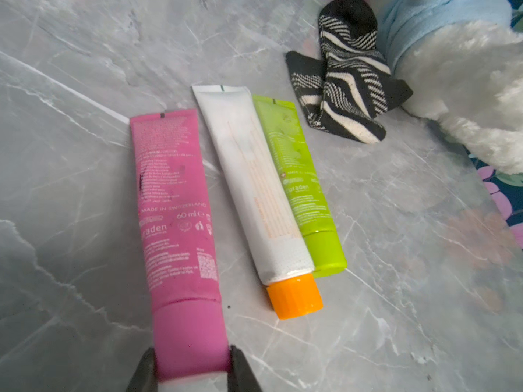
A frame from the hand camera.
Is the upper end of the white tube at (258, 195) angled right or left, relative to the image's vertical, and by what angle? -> 19° left
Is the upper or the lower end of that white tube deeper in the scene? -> The upper end
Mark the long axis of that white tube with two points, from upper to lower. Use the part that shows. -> (215, 73) and (300, 315)
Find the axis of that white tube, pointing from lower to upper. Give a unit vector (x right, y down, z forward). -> x=-0.33, y=-0.87, z=0.38
